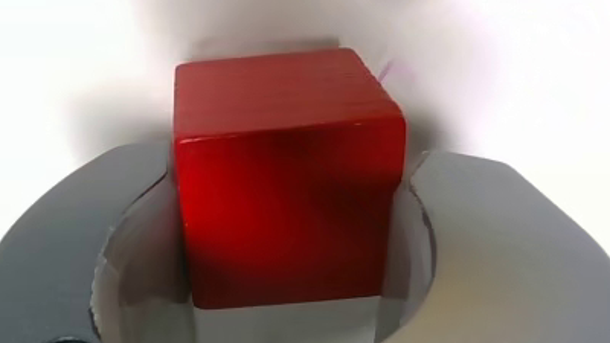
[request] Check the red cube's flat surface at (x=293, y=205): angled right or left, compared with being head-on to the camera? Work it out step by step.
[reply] Normal (right, down, forward): x=0.15, y=0.44, z=-0.88
Result: right
